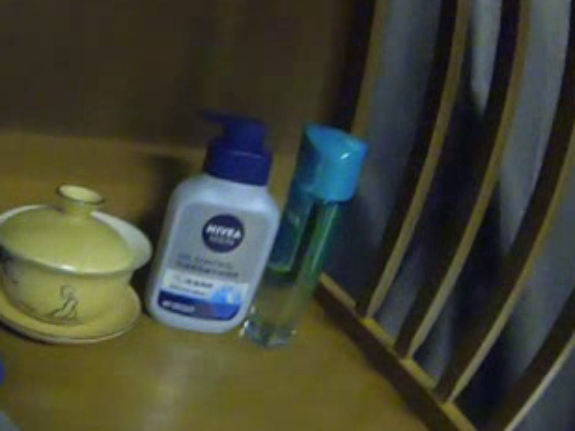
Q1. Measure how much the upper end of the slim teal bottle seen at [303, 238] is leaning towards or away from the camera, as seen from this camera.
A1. 21 degrees towards the camera

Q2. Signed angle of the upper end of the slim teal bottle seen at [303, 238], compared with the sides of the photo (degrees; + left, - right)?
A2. -19

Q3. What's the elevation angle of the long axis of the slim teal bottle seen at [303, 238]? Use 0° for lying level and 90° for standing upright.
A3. 88 degrees

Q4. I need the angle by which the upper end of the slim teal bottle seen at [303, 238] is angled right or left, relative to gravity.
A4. 2 degrees left

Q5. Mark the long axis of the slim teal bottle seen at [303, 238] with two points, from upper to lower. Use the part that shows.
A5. [334, 129] and [262, 344]

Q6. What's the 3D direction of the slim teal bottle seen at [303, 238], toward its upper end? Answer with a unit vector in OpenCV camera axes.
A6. [0.26, -0.91, -0.32]

